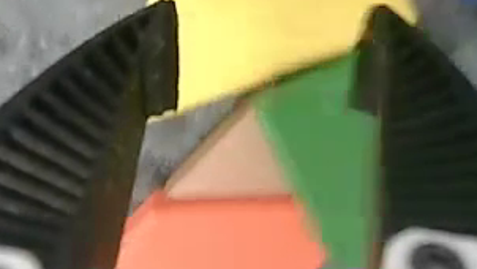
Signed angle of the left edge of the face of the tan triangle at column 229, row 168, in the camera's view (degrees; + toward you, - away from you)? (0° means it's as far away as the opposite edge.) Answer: 0
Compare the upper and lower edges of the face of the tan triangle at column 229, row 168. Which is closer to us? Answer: The upper edge
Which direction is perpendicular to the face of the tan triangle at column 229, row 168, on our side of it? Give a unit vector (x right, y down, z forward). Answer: (0.02, 0.52, -0.85)
